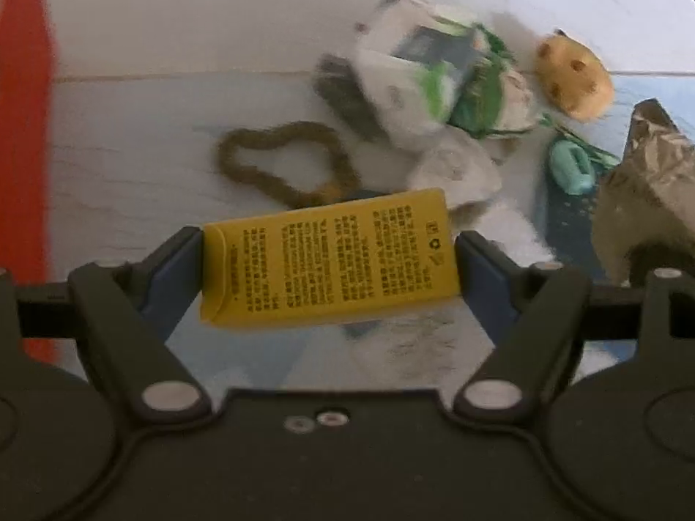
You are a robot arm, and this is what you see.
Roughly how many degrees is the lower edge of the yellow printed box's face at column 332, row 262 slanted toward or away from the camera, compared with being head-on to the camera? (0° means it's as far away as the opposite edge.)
15 degrees toward
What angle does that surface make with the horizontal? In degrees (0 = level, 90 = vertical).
24 degrees
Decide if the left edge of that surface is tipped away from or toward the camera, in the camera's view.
Away
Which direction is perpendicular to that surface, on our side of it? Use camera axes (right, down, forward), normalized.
(-0.16, -0.26, -0.95)
